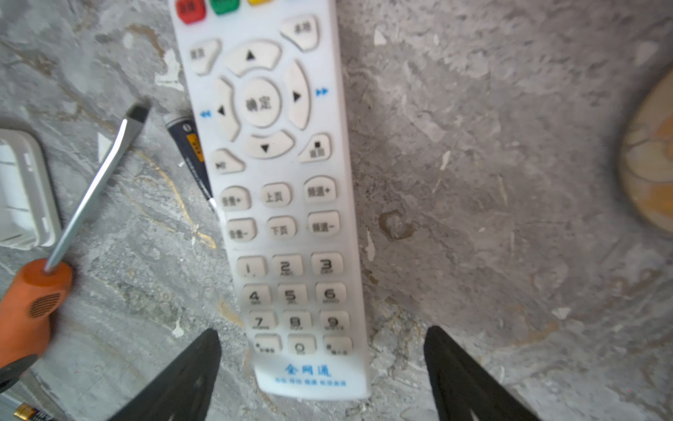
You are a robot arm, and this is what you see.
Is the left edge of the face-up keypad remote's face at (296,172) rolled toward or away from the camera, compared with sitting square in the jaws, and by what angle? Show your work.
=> Normal (right, down, forward): [-0.12, 0.28, -0.95]
Line between the fingertips: [1.00, 0.00, 0.07]
Result: 11 degrees away from the camera
